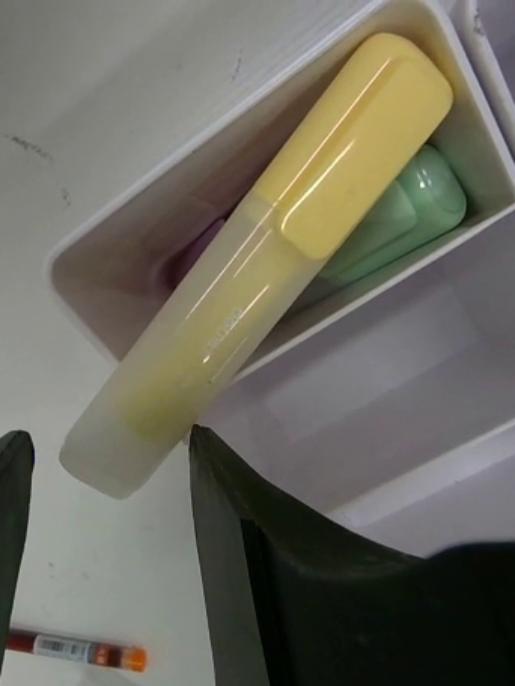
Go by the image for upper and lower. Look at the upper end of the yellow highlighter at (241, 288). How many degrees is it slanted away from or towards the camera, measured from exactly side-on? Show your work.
Ends: upper (429, 55); lower (83, 483)
Axis, lower to upper (right, down, forward): x=0.63, y=-0.76, z=-0.14
Result: Towards by 6°
